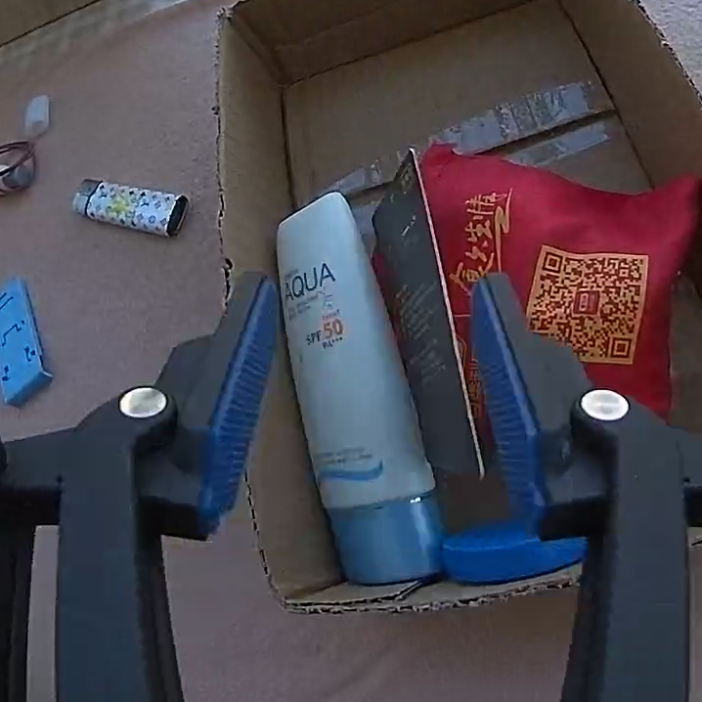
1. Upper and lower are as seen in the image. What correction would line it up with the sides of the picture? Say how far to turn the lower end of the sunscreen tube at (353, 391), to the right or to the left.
Turn it 12 degrees left
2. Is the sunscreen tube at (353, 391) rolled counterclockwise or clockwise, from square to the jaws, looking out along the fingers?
CCW
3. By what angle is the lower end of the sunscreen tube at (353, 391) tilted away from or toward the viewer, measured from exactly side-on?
6 degrees toward
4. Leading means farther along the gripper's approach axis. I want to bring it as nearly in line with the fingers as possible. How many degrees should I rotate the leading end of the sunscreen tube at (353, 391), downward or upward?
Turn it 45 degrees down
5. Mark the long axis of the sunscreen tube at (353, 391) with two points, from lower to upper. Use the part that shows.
(398, 582) and (313, 196)
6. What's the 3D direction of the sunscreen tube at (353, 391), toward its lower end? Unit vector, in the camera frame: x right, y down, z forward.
[0.20, 0.97, -0.16]
